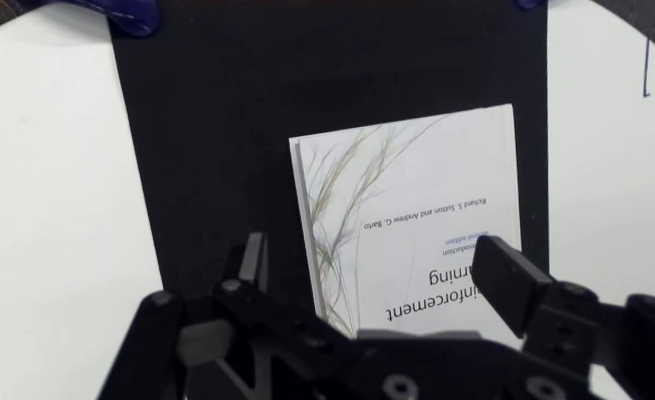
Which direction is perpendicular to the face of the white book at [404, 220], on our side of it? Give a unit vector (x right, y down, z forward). x=0.32, y=0.13, z=-0.94
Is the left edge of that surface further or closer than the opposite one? closer
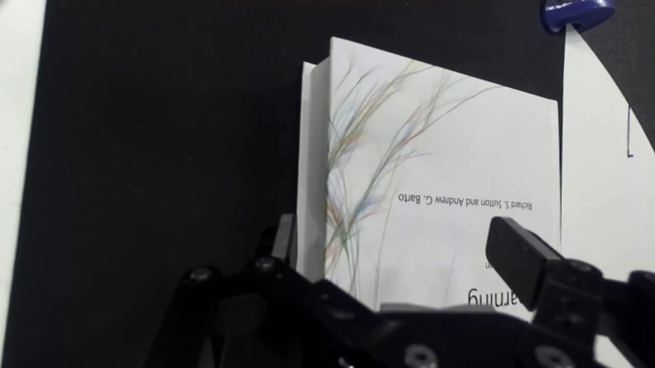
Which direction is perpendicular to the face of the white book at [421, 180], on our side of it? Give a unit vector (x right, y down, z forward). x=0.47, y=-0.05, z=-0.88
